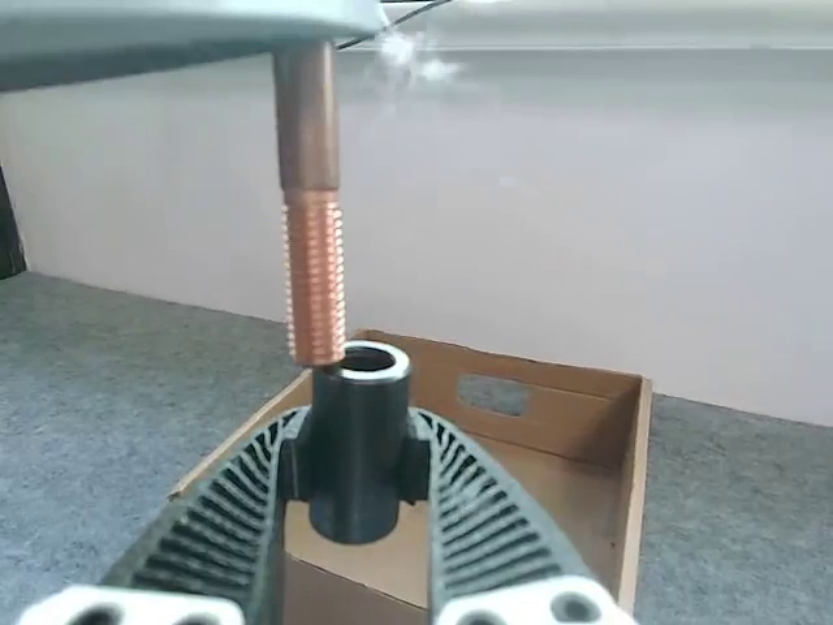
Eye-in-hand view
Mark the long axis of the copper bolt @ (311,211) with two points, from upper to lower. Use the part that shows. (307,41) and (314,365)
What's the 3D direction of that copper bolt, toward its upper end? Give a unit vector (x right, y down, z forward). x=0.00, y=-0.99, z=-0.14
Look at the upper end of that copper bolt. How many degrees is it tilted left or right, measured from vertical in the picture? 1 degree left
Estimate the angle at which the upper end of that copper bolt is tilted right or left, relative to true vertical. 3 degrees right
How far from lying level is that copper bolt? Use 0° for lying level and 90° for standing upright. 75 degrees
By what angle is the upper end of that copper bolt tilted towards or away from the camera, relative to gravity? 14 degrees away
